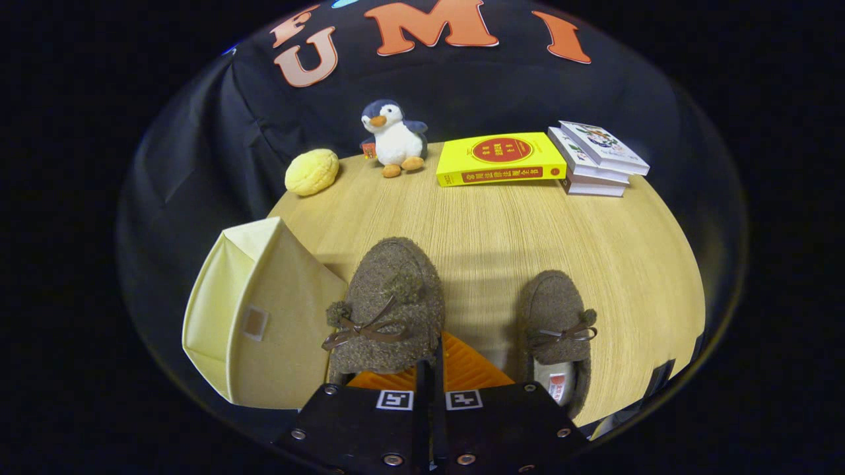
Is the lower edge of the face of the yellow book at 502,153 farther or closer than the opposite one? closer
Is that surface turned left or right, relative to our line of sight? left
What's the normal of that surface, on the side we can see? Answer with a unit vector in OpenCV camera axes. (-0.33, -0.58, -0.74)
